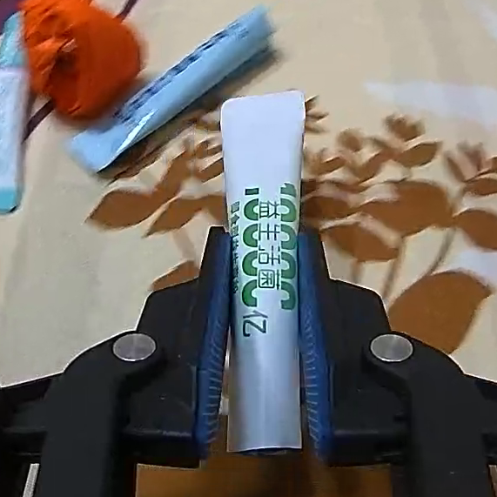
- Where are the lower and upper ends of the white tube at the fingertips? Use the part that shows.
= (265,452) and (261,91)
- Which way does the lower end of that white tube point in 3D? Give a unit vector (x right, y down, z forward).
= (0.00, 0.88, -0.47)
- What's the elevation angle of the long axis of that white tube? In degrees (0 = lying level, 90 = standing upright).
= 0 degrees
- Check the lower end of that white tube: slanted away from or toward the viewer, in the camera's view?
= Toward the viewer
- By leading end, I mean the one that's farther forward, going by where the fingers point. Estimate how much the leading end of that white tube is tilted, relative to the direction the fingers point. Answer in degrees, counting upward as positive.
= 32
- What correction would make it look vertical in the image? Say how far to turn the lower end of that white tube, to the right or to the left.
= Turn it 1 degree to the left
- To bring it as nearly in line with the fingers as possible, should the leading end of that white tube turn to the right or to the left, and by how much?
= Turn it 1 degree to the right
